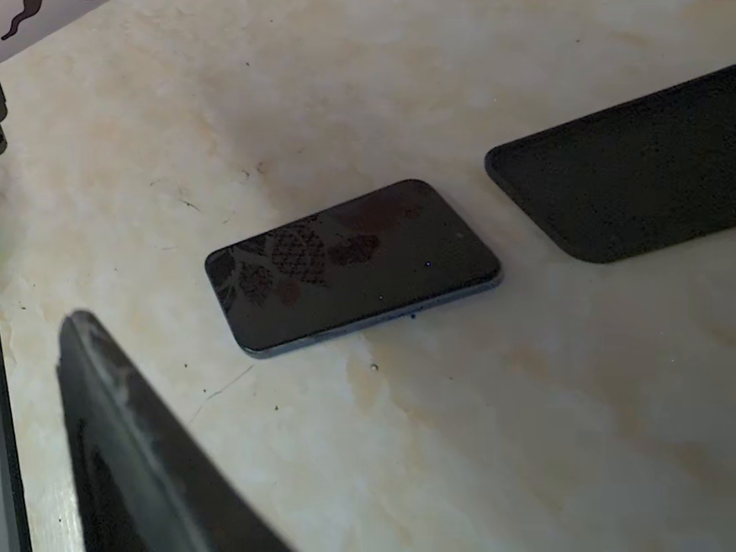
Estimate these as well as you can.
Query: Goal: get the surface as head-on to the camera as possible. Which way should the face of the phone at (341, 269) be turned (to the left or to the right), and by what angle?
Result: turn it to the right by 10°
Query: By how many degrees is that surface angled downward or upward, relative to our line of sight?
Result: upward by 30°
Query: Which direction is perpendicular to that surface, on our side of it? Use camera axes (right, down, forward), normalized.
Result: x=-0.13, y=-0.48, z=-0.87
